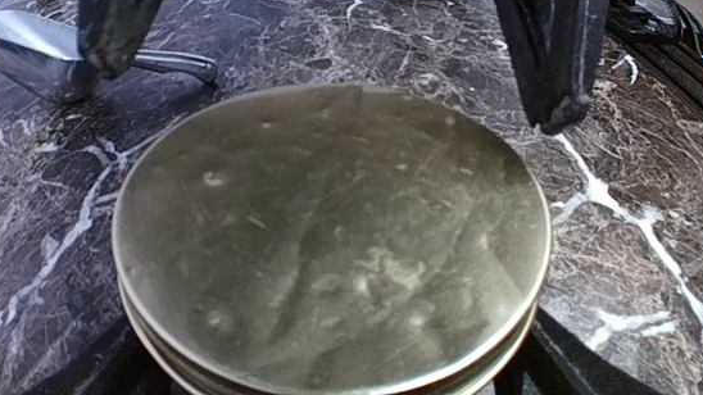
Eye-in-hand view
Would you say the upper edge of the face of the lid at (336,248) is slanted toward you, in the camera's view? No.
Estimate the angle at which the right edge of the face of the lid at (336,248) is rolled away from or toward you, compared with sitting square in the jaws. Away by 1 degree.
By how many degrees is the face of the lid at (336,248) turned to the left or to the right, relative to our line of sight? Right by 2 degrees.
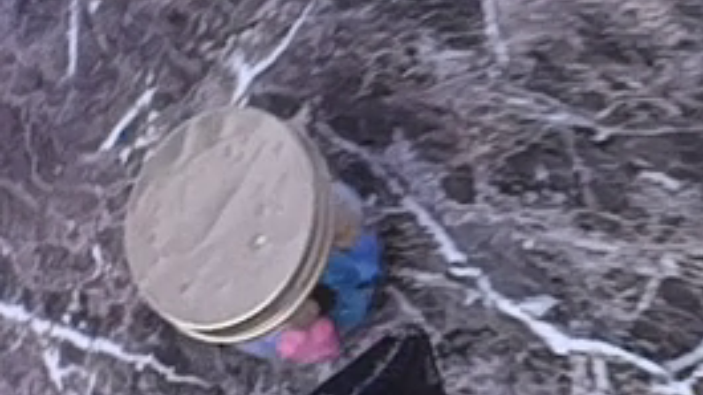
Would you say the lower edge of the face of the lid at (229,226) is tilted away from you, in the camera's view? No.
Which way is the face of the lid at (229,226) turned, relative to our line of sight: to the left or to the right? Left.
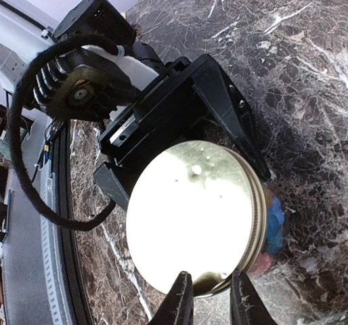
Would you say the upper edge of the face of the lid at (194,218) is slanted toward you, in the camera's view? No.
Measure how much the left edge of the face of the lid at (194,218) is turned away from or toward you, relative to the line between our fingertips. Away by 29 degrees.
